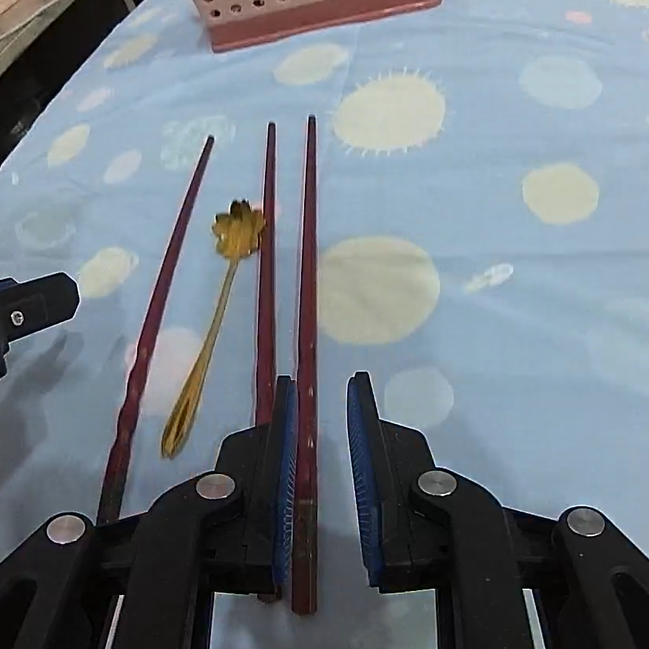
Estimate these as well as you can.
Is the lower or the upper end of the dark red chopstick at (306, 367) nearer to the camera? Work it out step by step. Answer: Ends: lower (304, 614); upper (310, 116)
Axis, upper to lower (right, down, forward): x=0.01, y=0.87, z=-0.49
Result: lower
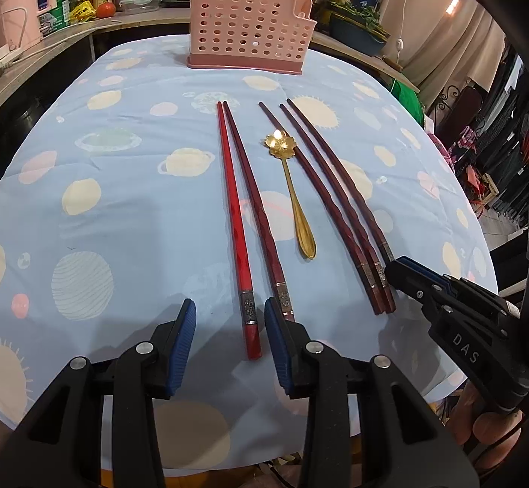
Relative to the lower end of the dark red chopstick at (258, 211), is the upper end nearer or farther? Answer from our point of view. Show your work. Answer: Ends: upper (224, 102); lower (287, 322)
Axis, lower to upper (right, down, forward): x=-0.23, y=-0.89, z=0.38
Result: farther
